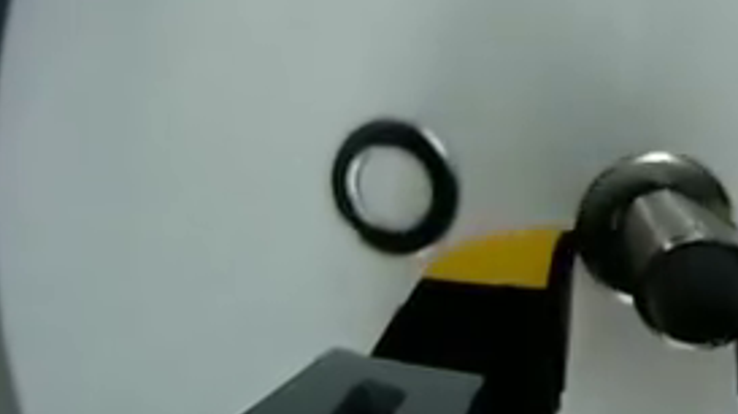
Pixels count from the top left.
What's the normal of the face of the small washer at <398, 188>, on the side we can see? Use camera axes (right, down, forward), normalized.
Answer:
x=-0.39, y=0.15, z=-0.91
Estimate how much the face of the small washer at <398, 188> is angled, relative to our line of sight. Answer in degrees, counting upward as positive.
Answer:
-7
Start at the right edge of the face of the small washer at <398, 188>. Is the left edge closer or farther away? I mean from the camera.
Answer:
Farther away.
